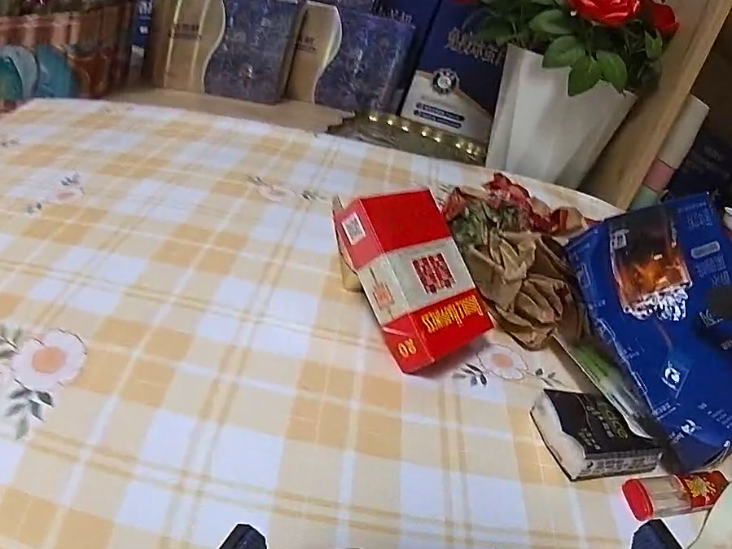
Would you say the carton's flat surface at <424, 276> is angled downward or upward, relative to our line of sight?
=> up
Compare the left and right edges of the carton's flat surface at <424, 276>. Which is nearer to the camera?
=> left
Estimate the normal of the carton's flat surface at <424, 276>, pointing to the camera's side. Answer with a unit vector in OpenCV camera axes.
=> x=0.57, y=-0.38, z=-0.73
